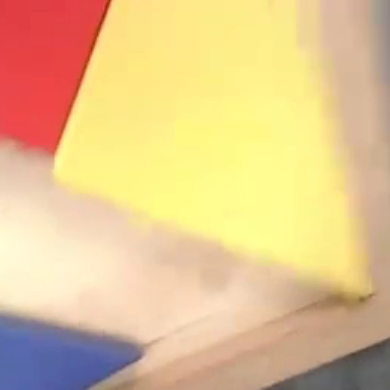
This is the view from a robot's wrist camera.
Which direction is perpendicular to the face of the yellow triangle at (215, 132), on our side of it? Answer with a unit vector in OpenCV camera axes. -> [0.21, 0.19, -0.96]
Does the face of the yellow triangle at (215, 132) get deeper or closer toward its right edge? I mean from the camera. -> Deeper.
